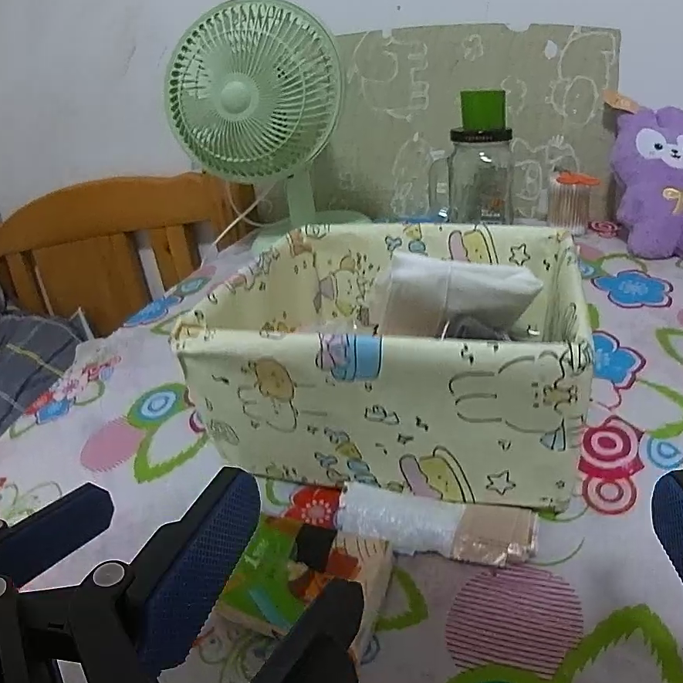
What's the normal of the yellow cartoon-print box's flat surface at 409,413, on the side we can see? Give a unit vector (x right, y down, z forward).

[-0.32, 0.53, -0.79]

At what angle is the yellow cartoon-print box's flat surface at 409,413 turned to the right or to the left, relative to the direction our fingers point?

To the left by 8°

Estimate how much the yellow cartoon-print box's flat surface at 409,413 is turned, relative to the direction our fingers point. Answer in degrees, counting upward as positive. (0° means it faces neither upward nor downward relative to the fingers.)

-17

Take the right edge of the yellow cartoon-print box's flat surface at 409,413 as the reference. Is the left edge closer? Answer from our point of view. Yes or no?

No

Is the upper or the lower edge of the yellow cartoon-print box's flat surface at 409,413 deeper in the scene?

The lower edge

